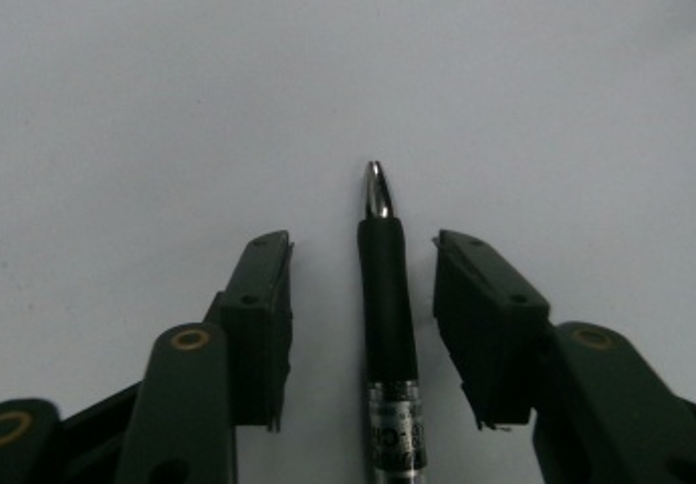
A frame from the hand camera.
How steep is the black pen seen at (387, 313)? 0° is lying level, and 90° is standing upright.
3°
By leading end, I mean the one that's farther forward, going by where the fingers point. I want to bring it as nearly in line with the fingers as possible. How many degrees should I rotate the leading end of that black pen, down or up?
Turn it 55° down
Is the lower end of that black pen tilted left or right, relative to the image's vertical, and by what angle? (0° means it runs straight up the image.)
5° right
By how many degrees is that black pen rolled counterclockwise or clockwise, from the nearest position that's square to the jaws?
4° counterclockwise
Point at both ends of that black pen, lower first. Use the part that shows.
(402, 483) and (374, 161)
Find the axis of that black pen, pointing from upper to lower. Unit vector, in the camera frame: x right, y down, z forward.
(0.06, 0.96, -0.28)
